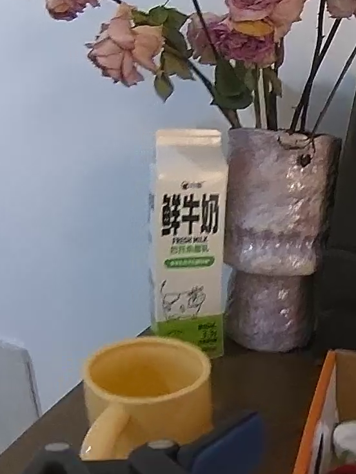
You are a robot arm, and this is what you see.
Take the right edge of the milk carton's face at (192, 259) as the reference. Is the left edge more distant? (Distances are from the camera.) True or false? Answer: false
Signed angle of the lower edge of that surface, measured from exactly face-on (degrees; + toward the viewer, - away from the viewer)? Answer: -15
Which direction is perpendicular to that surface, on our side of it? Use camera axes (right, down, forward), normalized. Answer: x=0.17, y=0.20, z=-0.96
